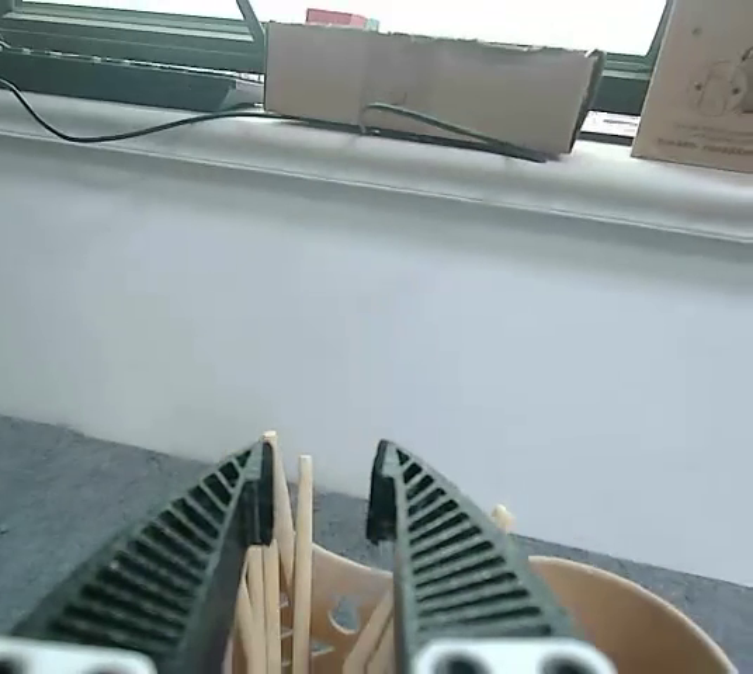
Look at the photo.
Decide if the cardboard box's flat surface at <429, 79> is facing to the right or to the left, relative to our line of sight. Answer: Left
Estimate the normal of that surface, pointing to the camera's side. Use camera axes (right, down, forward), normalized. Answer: x=-0.28, y=0.44, z=-0.85
